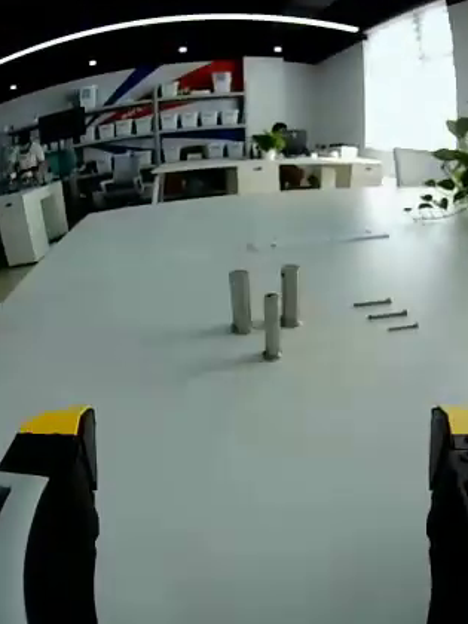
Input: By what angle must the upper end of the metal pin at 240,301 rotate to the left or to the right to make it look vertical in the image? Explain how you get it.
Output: Ends: upper 238,269; lower 242,333
Result: Turn it right by 3 degrees
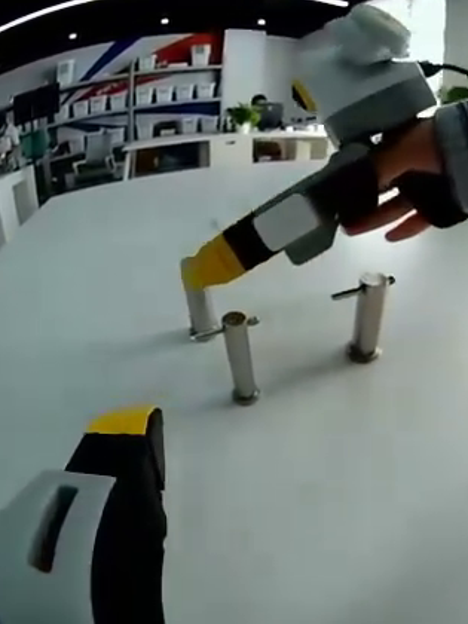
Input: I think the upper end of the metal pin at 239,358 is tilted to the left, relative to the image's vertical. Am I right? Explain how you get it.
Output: Ends: upper 232,312; lower 248,404
Result: Yes
